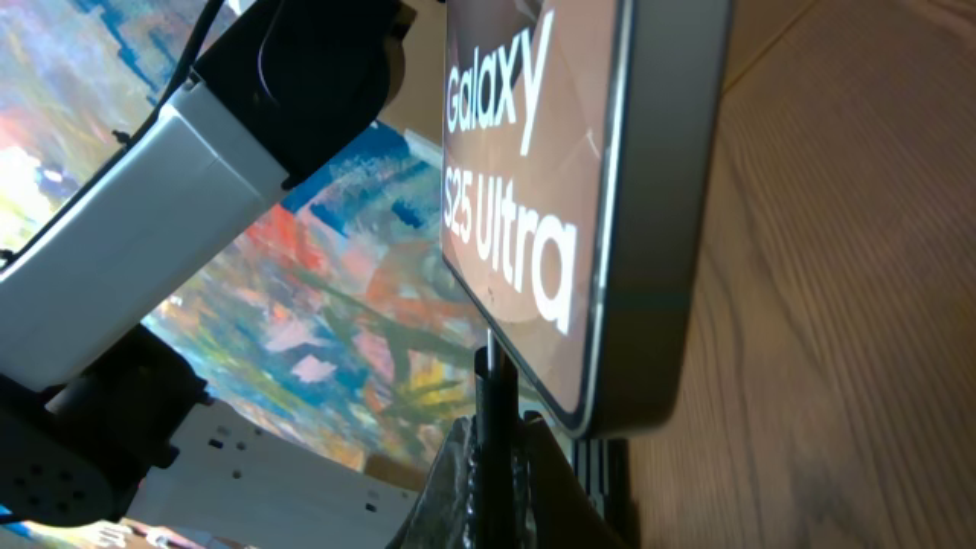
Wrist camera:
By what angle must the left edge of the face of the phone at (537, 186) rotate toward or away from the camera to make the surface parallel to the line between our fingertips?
turn it 76° toward the camera

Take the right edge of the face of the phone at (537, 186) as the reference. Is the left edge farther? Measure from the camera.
yep

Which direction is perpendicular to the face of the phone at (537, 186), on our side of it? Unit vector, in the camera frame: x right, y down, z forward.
(-0.97, 0.01, -0.25)

